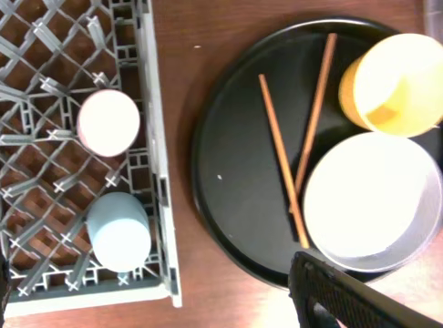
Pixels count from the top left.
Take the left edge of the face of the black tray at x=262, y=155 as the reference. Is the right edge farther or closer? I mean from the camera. Farther.
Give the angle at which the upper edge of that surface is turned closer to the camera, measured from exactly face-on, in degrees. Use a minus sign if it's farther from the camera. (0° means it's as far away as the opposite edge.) 4
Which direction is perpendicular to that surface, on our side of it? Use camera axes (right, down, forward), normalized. [0.26, 0.10, -0.96]
